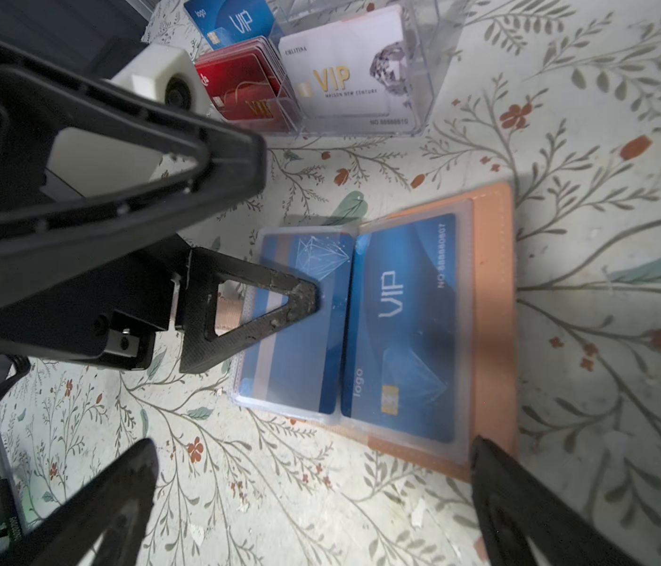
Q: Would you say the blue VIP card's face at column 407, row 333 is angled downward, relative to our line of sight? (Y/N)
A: N
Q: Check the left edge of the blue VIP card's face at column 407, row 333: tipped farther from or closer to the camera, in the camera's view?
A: farther from the camera
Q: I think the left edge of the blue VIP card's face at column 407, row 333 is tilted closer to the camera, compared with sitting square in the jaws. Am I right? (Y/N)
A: N
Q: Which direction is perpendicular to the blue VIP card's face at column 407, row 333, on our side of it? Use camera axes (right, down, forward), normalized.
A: (-0.63, -0.27, -0.73)
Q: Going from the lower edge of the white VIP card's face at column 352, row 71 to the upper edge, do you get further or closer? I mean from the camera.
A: closer
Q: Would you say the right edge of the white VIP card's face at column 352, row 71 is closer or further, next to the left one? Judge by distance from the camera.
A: closer
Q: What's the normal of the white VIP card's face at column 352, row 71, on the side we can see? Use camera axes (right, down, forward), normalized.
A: (-0.58, 0.71, -0.40)
